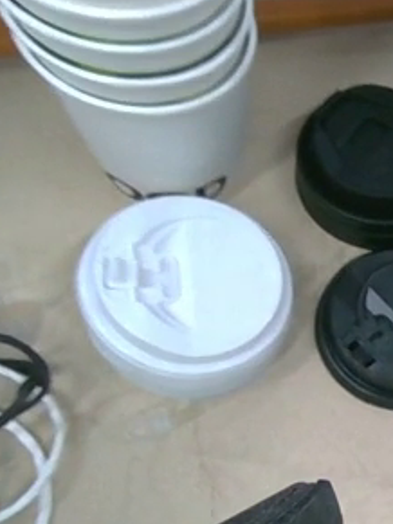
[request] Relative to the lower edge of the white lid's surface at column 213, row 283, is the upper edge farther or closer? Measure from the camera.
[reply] Farther.
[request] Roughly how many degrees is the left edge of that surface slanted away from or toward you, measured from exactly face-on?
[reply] Toward me by 2 deg.
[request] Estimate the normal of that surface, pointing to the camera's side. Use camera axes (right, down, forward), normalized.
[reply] (0.01, -0.38, -0.92)
